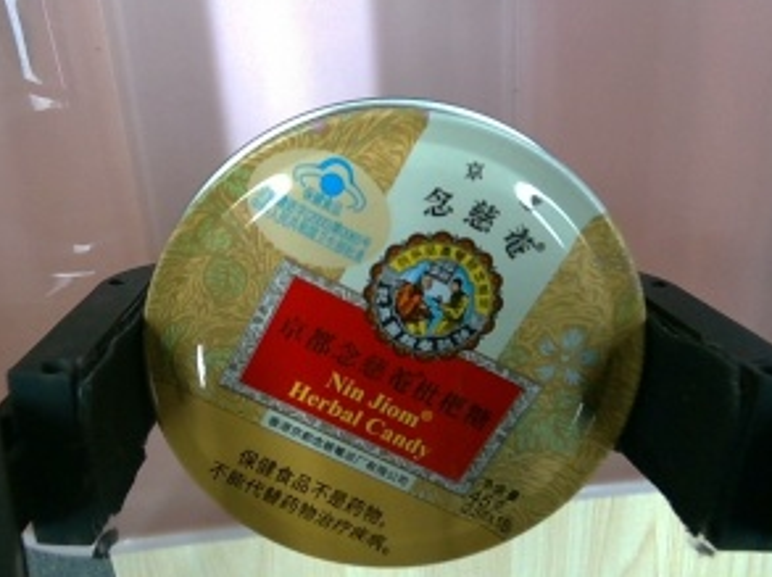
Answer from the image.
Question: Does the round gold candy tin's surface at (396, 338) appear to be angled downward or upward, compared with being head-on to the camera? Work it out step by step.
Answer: Normal (right, down, forward): x=0.07, y=0.31, z=-0.95
Result: down

